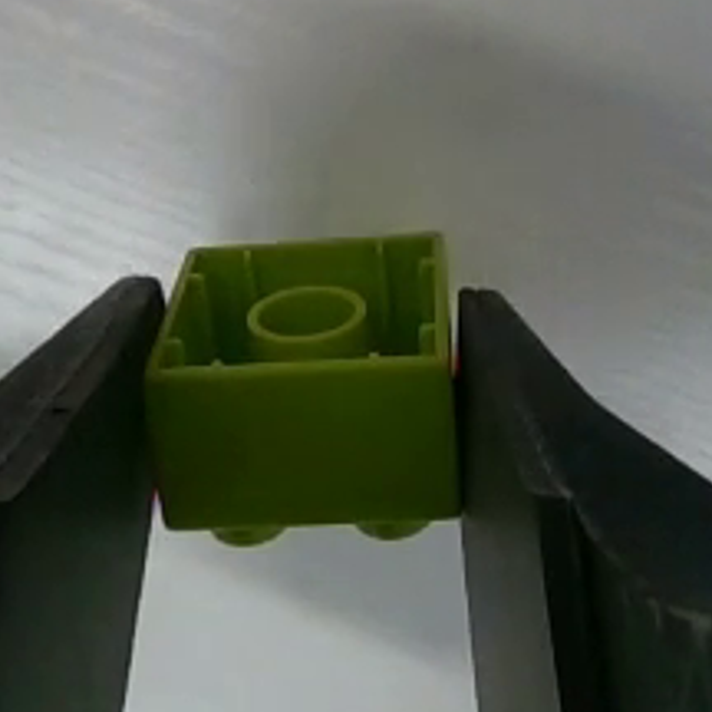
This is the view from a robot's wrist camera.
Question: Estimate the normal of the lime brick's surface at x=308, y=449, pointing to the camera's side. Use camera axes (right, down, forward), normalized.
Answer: x=0.04, y=0.45, z=-0.89

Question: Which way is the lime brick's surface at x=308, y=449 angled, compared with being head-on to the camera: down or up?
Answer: down

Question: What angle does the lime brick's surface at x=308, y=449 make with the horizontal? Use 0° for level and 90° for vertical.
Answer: 7°

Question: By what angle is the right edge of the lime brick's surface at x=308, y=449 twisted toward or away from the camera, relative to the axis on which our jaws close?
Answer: 3° away from the camera

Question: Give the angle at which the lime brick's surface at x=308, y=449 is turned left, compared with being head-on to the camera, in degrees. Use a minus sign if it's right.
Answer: -1

